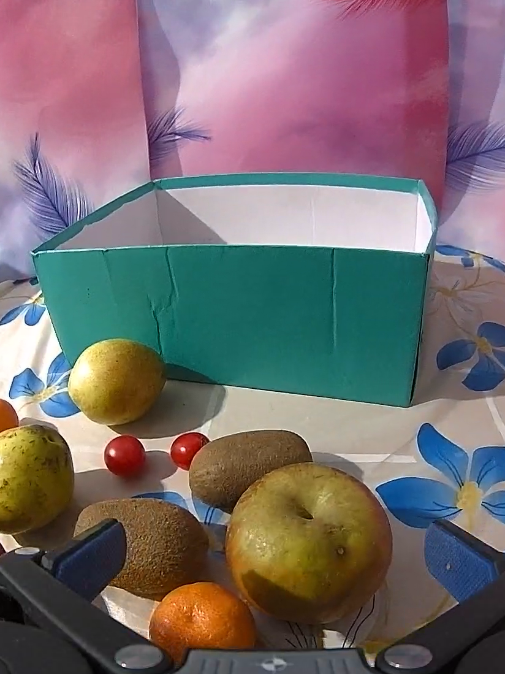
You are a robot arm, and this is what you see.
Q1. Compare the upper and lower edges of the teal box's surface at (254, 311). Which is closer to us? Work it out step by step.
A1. Normal (right, down, forward): [-0.29, 0.54, -0.79]
Result: The upper edge

